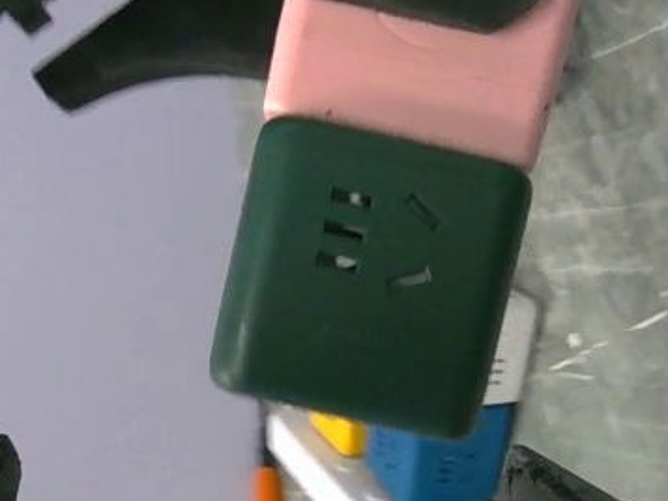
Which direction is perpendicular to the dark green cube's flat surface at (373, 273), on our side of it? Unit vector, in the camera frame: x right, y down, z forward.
x=0.06, y=-0.13, z=-0.99
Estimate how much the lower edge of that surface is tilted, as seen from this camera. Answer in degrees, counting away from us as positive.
-6
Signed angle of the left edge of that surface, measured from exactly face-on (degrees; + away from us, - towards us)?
-6
